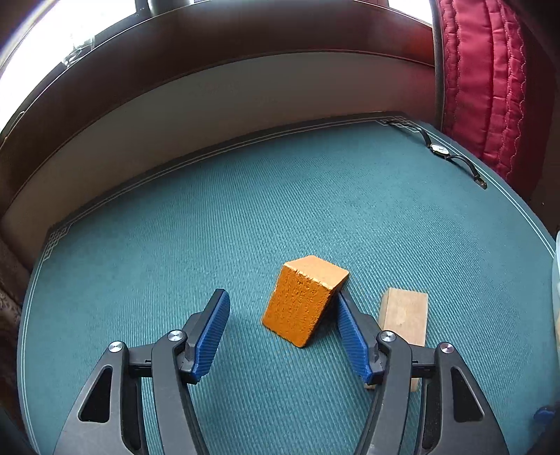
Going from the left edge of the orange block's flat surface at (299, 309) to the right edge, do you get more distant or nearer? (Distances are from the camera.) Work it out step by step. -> Normal (right, down, forward): [-0.49, 0.02, -0.87]
Result: Nearer.
